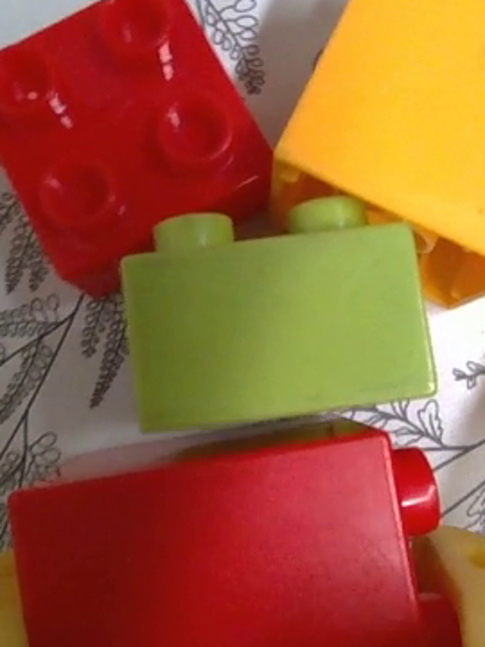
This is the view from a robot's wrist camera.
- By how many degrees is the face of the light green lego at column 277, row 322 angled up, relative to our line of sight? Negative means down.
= 6
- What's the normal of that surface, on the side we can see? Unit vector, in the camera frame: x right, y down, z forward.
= [-0.01, -0.11, -0.99]
